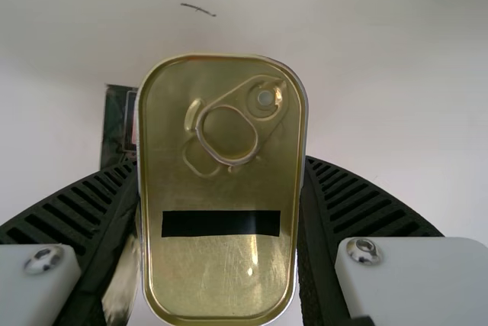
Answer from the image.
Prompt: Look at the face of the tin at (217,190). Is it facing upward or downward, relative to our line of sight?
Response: downward

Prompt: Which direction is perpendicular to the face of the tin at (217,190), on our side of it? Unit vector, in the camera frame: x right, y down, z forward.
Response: x=0.09, y=0.19, z=-0.98

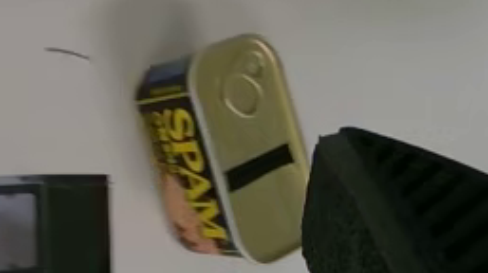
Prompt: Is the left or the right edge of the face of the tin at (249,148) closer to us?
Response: the left edge

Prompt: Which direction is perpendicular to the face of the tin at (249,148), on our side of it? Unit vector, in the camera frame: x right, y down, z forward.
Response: x=0.58, y=-0.02, z=-0.81

